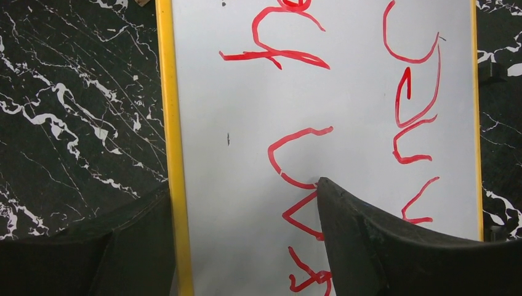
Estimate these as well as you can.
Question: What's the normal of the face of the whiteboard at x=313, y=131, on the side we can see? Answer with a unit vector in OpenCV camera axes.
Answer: [0.45, 0.01, -0.89]

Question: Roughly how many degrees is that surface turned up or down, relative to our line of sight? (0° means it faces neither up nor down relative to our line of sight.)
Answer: 3° up

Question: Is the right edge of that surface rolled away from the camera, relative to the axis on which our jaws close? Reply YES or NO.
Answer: YES

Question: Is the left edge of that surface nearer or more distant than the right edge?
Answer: Nearer

